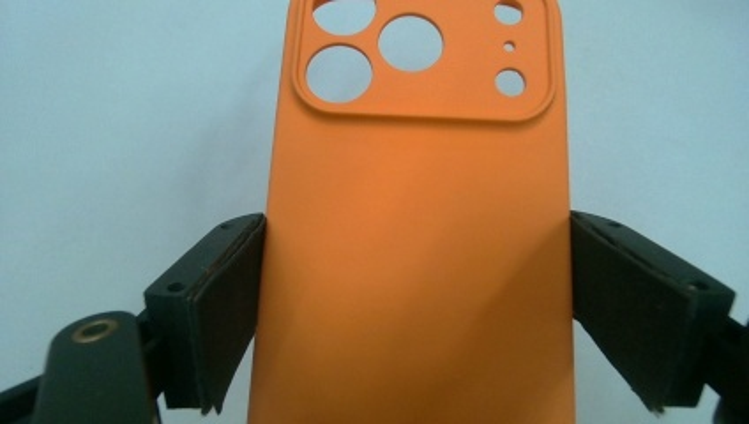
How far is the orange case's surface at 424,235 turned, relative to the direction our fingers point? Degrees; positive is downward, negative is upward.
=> -27
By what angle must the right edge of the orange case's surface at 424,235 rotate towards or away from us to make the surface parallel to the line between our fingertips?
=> 0°
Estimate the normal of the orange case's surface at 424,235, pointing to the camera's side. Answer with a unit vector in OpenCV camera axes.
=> (0.00, -0.15, -0.99)
